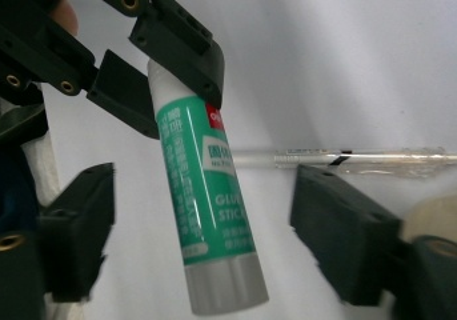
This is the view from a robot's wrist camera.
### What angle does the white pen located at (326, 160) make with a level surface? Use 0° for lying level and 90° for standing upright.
0°

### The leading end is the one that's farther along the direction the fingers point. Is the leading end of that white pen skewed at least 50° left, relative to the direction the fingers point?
yes

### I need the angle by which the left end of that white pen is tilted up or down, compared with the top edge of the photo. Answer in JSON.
{"direction": "up", "degrees": 2}

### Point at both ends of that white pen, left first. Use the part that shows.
(232, 157) and (456, 164)

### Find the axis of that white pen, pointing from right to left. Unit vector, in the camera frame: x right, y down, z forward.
[-0.97, -0.03, 0.23]

